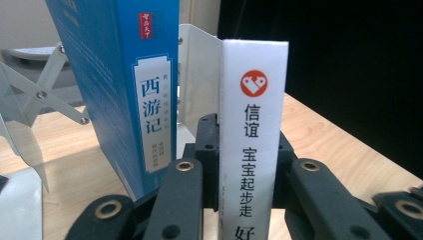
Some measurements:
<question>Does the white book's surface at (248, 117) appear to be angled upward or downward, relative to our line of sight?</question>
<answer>Downward.</answer>
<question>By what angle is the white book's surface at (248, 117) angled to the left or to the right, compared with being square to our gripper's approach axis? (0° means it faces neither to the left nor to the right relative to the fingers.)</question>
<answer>To the left by 3°.</answer>
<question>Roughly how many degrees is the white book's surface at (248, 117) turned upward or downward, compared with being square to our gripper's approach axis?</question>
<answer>Downward by 1°.</answer>
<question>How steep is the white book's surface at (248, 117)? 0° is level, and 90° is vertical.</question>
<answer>71°.</answer>
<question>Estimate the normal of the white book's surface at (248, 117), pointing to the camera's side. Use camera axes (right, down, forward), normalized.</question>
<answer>x=-0.05, y=0.32, z=-0.95</answer>
